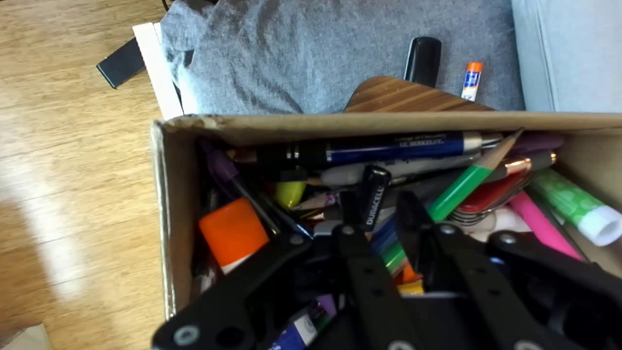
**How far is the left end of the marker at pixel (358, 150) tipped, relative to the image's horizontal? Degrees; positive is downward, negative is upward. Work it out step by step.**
Ends: left (228, 158); right (502, 141)
Result: 4

